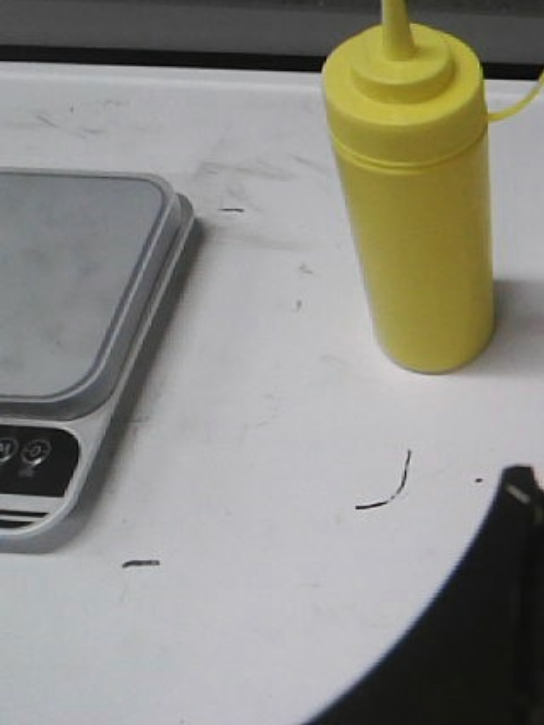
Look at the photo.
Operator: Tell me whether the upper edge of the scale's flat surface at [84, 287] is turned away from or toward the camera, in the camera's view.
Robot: away from the camera
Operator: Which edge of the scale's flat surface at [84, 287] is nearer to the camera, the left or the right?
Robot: the right edge
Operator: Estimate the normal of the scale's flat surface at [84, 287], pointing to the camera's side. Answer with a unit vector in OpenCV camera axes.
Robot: [-0.20, -0.56, -0.81]
